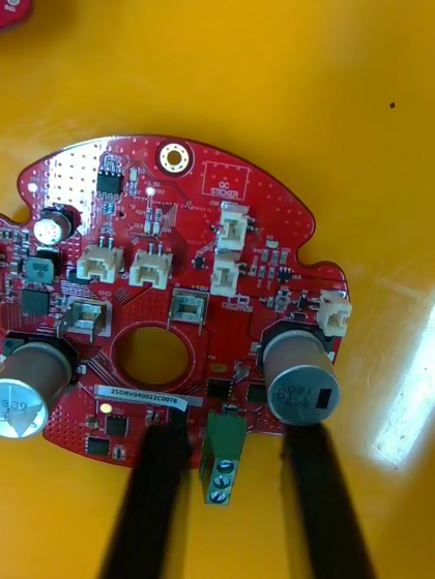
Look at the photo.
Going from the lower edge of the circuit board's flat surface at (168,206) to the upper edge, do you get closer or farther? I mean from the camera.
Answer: closer
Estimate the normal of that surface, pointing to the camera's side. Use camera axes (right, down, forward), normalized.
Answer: (-0.02, 0.43, -0.90)
